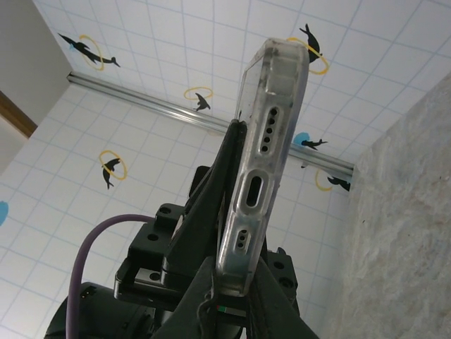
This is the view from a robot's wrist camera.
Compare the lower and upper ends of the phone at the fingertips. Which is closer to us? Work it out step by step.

Ends: lower 230,294; upper 290,41
Axis, upper to lower (right, down, forward): (-0.19, 0.94, 0.30)
Result: The upper end

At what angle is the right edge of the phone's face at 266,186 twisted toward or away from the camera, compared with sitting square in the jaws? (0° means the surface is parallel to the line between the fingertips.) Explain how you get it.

Normal (right, down, forward): (-0.07, 0.29, -0.95)
Line between the fingertips: (1.00, -0.01, -0.03)
Result: Toward the camera by 3°

